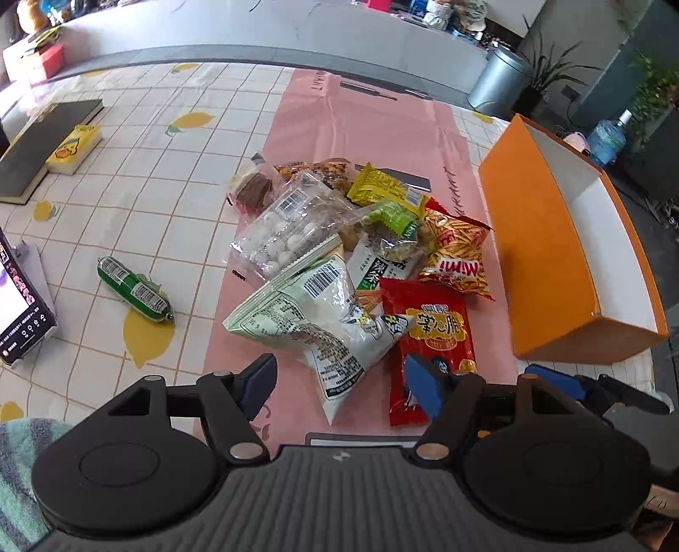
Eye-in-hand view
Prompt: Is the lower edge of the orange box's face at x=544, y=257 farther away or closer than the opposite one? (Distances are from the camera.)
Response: Closer.

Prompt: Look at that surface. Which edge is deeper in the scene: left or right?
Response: Left.

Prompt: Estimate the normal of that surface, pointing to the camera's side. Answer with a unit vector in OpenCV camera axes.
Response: x=-0.97, y=-0.19, z=-0.15

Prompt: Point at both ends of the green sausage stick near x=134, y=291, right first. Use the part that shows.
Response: x=172, y=321 and x=99, y=259

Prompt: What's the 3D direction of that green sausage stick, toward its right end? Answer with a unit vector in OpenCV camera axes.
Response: x=0.85, y=0.53, z=-0.01

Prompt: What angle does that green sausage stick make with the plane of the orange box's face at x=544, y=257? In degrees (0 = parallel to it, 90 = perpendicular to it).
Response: 68 degrees.

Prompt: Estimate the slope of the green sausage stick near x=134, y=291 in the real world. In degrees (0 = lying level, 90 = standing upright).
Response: 3 degrees.

